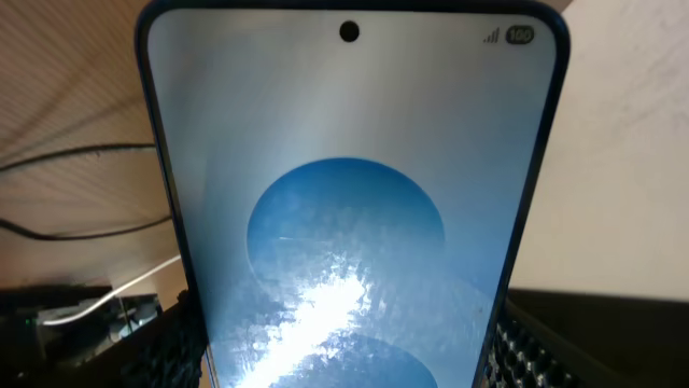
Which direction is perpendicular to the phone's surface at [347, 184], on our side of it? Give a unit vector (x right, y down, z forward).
(-0.03, 0.40, -0.92)

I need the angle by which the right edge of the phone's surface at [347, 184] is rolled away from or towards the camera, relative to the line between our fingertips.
towards by 1°

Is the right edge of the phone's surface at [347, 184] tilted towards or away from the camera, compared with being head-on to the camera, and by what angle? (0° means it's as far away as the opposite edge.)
towards by 1°

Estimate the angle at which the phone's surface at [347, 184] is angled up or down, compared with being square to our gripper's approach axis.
up by 3°

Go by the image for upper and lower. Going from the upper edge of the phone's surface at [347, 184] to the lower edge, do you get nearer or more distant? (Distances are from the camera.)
more distant

